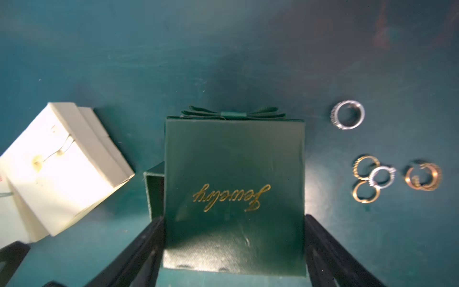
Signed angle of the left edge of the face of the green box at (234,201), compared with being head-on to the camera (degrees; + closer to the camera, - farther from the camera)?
0
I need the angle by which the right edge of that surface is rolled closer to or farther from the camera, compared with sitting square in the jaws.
2 deg closer
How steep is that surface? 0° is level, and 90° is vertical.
9 deg
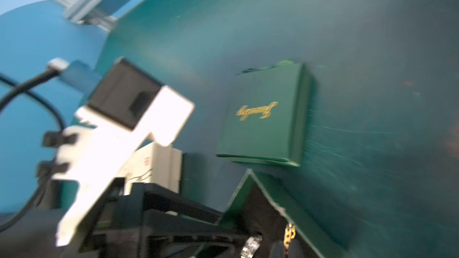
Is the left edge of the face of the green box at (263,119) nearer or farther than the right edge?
farther
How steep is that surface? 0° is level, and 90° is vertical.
0 deg
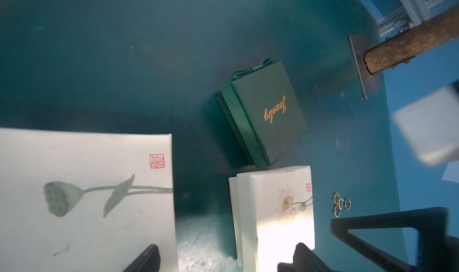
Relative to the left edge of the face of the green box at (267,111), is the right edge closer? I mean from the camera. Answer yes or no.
no
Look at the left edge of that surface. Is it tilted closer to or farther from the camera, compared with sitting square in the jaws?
closer
